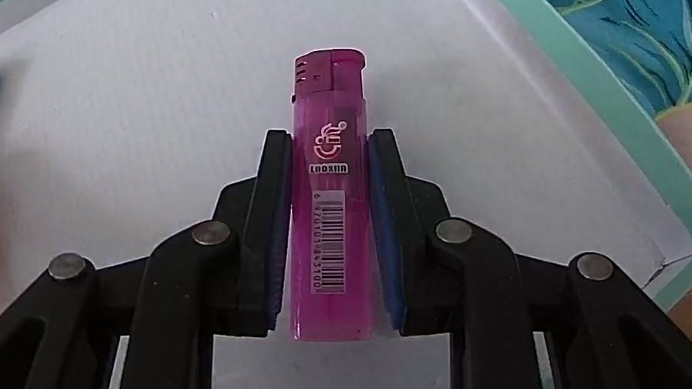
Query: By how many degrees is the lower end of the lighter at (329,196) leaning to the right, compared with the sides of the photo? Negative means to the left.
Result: 1
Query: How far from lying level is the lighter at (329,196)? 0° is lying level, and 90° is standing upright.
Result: 0°
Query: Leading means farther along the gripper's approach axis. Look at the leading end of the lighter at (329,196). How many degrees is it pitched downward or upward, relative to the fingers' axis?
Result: upward by 38°
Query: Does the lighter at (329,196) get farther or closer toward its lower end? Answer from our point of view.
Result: closer
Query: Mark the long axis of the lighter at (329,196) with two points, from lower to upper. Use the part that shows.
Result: (332,342) and (326,48)
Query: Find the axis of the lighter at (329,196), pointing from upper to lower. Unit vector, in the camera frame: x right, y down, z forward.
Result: (0.03, 0.96, -0.28)
